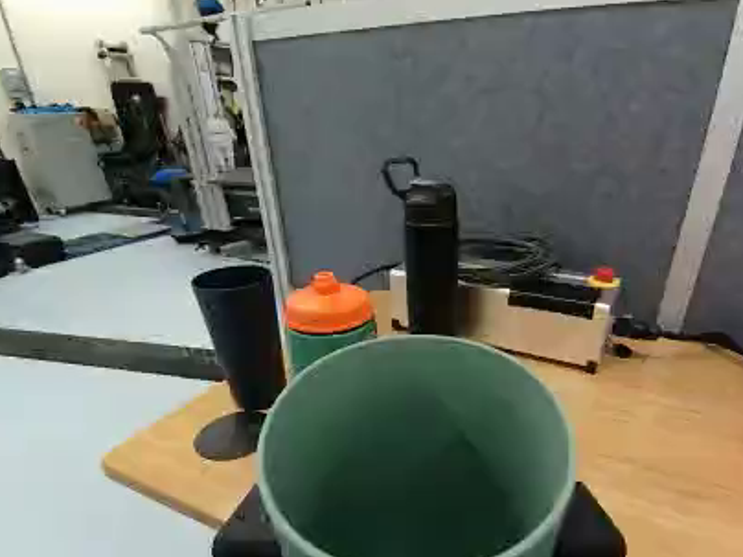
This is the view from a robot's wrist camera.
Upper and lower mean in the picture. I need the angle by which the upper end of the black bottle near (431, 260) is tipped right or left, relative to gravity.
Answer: 3° left
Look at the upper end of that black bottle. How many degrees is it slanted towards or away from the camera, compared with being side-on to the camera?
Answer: 14° towards
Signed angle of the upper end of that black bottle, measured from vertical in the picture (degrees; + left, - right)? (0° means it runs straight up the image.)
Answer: 3
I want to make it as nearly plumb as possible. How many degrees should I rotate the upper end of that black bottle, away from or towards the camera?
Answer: turn it 3° towards the camera
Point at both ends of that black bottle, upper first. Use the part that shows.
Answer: (426, 176) and (435, 336)
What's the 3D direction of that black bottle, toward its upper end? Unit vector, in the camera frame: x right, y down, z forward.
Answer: x=-0.11, y=-0.96, z=-0.26
